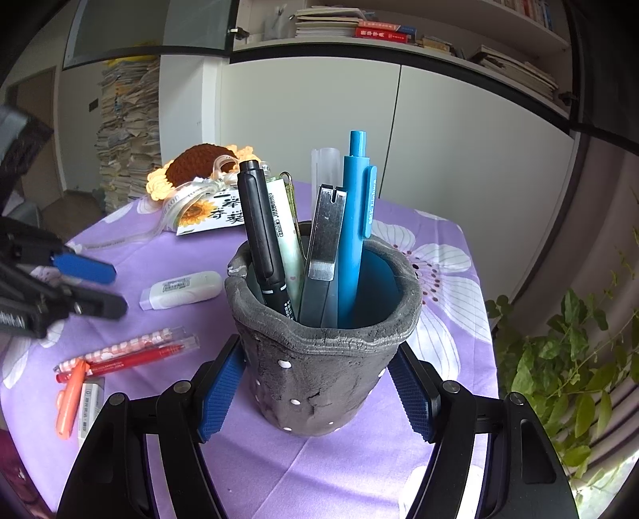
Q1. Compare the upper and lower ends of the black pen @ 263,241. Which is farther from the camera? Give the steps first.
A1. Ends: upper 247,160; lower 283,322
Axis, lower to upper (right, down, forward): (-0.17, -0.95, -0.27)
Result: Lower.

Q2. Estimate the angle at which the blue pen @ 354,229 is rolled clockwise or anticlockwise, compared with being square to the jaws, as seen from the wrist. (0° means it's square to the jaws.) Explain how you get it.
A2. Ends: lower 342,328; upper 362,131
Axis, upper to lower (right, down, forward): (-0.07, 0.95, 0.31)
Fingers: (-0.01, -0.20, 0.98)
Result: Clockwise by 4°.

